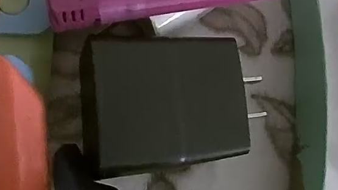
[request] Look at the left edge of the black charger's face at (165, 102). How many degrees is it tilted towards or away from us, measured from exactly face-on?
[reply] towards us by 23 degrees
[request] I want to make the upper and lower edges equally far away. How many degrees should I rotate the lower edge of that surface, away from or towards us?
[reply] turn it away from us by 12 degrees
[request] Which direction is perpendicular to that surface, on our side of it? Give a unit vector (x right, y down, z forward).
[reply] x=0.39, y=-0.22, z=-0.89
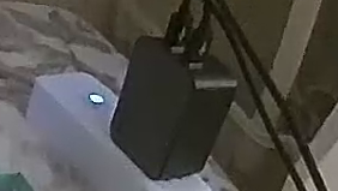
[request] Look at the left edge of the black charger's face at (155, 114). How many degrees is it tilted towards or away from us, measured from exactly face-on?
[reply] away from us by 41 degrees
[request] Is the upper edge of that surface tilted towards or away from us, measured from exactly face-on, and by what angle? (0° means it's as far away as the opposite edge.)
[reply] towards us by 10 degrees
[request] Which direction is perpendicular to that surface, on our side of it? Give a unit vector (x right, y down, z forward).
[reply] x=-0.64, y=0.12, z=-0.76
